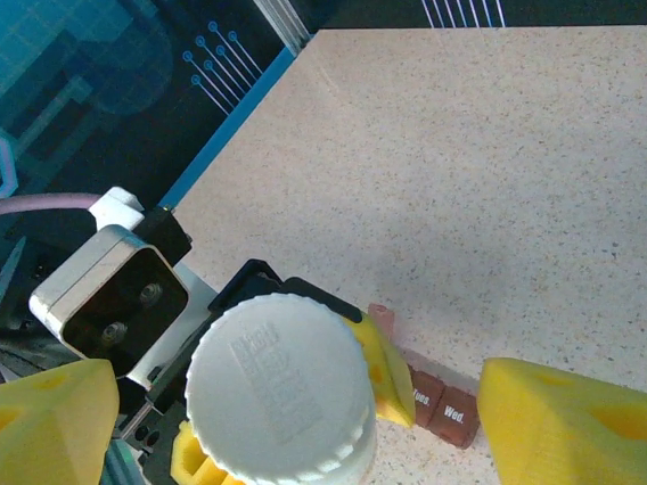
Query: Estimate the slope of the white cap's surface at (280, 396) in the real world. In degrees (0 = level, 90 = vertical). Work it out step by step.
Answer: Normal (right, down, forward): (0.02, -0.42, -0.91)
Up: (-0.49, -0.50, -0.72)
Result: 32 degrees
